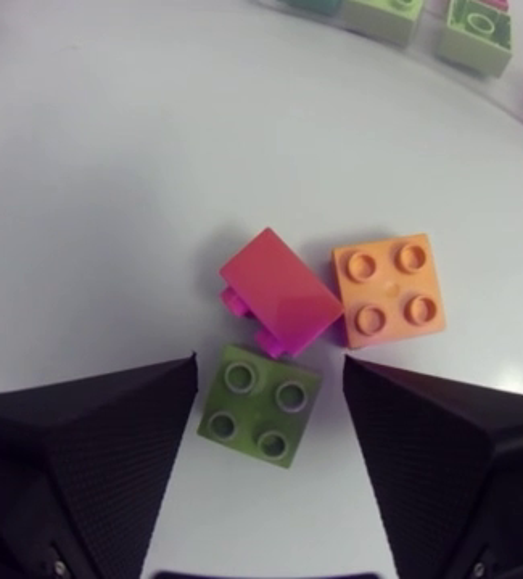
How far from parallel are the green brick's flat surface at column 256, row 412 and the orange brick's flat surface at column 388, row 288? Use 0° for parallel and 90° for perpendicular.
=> 2°.
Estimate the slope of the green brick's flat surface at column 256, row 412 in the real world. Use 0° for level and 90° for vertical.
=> 1°.
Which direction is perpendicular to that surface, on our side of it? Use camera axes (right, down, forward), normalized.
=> (-0.14, -0.12, -0.98)
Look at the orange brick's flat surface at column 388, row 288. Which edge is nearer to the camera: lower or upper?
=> The lower edge.
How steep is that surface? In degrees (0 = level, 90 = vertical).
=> 1°.
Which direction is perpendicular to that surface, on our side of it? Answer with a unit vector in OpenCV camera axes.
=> (-0.15, -0.14, -0.98)
